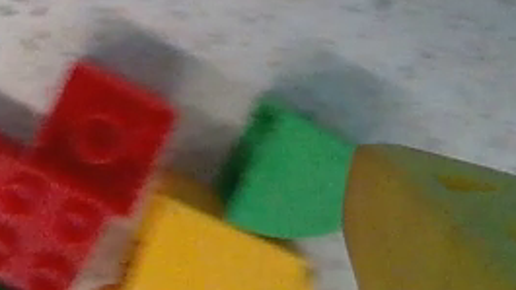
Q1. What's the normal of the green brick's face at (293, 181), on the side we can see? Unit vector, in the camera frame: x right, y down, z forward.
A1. (0.14, 0.21, -0.97)

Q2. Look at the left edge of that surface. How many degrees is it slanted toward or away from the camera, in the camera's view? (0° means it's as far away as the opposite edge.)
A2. 11° toward the camera

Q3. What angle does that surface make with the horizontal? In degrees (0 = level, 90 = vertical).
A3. 1°

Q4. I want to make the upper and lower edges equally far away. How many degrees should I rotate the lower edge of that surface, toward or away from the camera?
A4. Turn it 15° toward the camera

